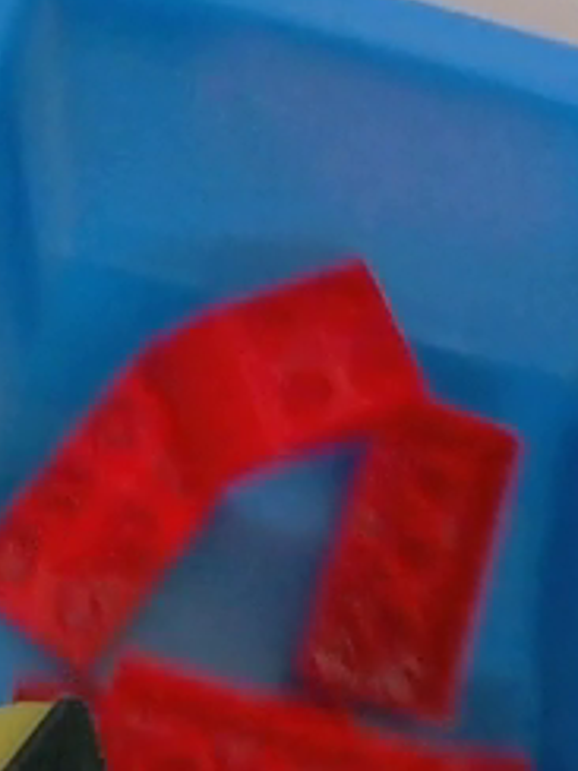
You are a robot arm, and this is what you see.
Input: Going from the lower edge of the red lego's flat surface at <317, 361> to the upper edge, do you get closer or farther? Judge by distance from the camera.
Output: farther
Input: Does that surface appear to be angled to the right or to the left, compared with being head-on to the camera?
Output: right
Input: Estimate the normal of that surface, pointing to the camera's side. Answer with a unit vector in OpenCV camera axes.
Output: x=0.16, y=-0.21, z=-0.97
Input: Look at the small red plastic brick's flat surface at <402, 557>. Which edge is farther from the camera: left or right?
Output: right
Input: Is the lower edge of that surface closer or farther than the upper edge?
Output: closer
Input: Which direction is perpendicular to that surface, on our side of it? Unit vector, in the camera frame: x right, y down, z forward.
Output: x=0.15, y=-0.26, z=-0.95
